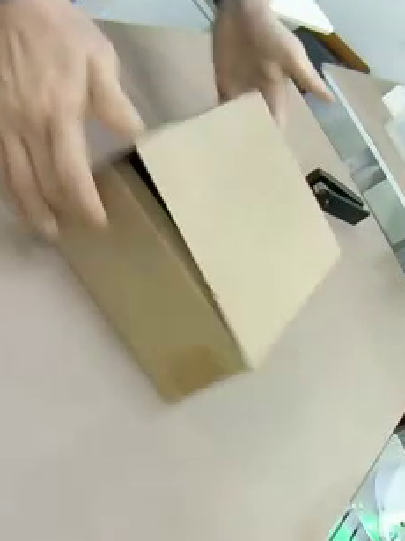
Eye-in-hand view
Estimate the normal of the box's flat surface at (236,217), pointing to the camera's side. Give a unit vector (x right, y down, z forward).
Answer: x=0.76, y=-0.24, z=-0.61
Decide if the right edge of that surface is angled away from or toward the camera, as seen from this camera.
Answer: away
